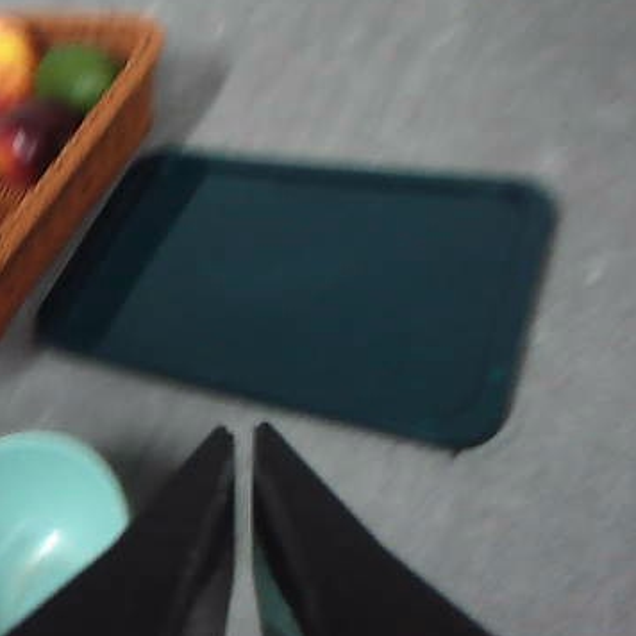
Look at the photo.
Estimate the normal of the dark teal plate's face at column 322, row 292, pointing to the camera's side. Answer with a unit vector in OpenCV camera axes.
(-0.22, -0.57, -0.79)

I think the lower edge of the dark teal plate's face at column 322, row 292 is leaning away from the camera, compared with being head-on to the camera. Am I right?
No.

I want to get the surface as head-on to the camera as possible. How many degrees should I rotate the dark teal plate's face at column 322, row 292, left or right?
Turn it right by 15°.

